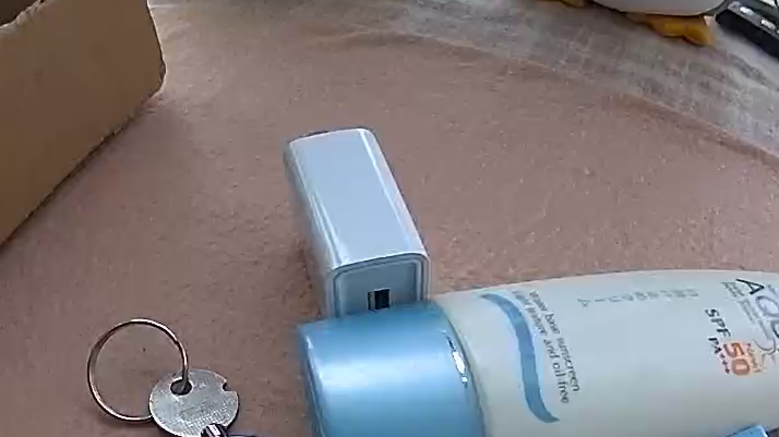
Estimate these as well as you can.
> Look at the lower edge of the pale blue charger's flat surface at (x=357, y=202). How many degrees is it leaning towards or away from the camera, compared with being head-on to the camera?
towards by 49 degrees
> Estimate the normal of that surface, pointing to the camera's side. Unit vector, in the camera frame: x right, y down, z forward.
x=0.03, y=-0.74, z=-0.68
